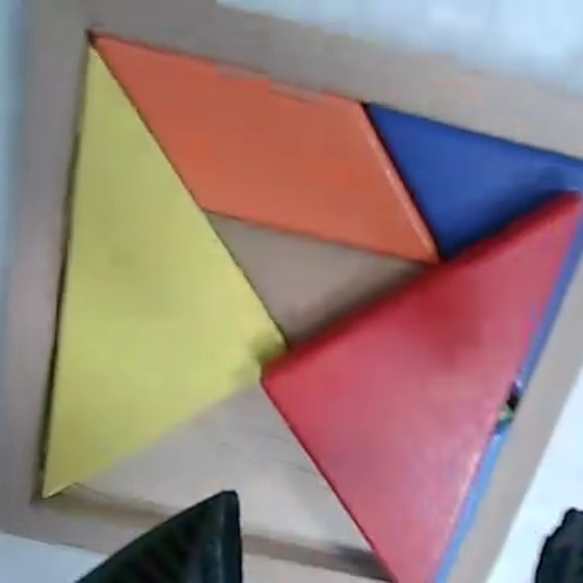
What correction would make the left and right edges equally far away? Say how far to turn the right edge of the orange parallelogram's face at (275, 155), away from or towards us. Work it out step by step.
Normal (right, down, forward): x=-0.01, y=0.33, z=-0.94
Result: turn it away from us by 2 degrees
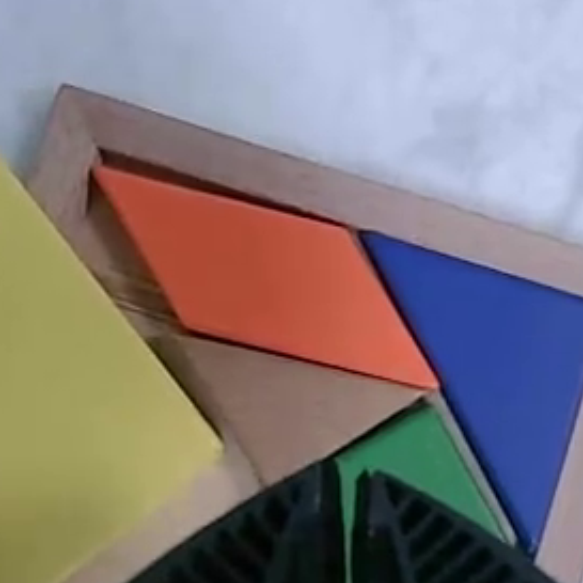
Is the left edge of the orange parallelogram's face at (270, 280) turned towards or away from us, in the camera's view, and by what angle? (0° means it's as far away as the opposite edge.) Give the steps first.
Normal (right, down, forward): x=-0.04, y=-0.10, z=-0.99
Result: away by 3 degrees
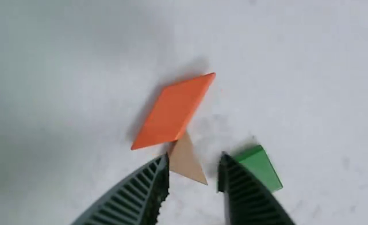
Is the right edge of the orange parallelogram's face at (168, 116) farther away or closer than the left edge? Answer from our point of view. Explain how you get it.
Normal (right, down, forward): x=-0.58, y=-0.32, z=-0.74
Result: closer
